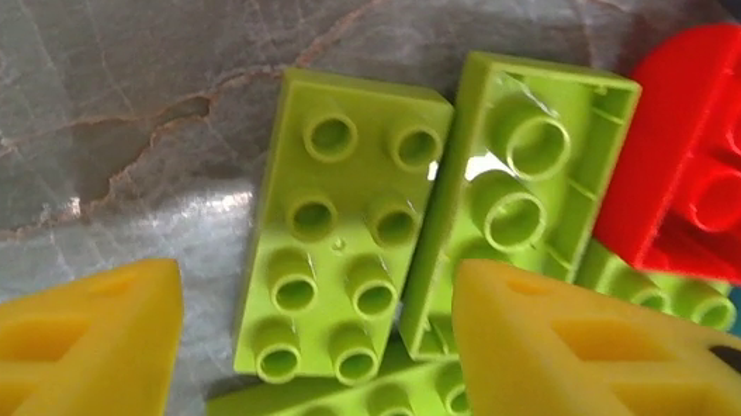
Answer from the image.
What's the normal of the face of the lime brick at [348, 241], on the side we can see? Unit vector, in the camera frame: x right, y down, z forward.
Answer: [0.25, 0.50, -0.83]
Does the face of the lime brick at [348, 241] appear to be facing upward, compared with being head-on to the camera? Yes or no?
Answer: no
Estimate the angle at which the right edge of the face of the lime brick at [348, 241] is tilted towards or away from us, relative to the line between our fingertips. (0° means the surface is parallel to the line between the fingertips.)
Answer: 10° away from us
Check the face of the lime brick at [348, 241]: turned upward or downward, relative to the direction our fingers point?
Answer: upward
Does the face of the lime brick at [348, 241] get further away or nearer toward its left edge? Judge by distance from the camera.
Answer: nearer
